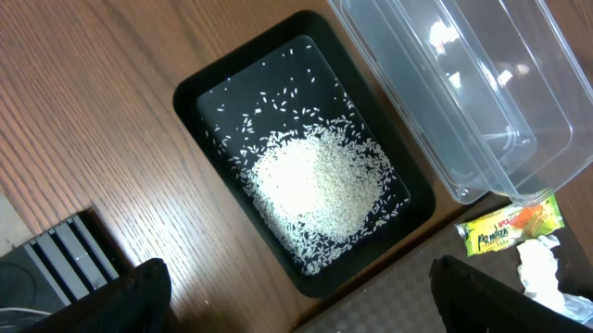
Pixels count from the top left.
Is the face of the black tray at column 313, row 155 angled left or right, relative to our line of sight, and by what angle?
11 degrees right.

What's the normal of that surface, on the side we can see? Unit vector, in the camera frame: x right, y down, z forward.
x=0.14, y=0.00, z=-0.99

